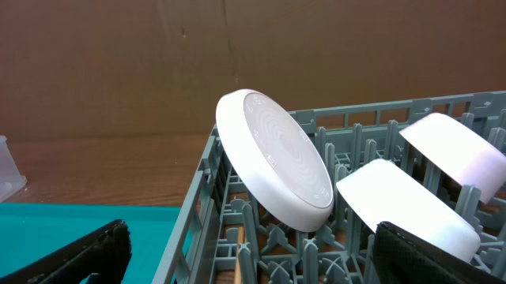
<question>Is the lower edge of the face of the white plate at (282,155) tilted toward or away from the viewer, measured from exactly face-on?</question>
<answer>toward</answer>
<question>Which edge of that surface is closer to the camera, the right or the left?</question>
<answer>left</answer>
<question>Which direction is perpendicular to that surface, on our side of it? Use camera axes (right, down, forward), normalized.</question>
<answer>[0.71, -0.55, -0.45]</answer>
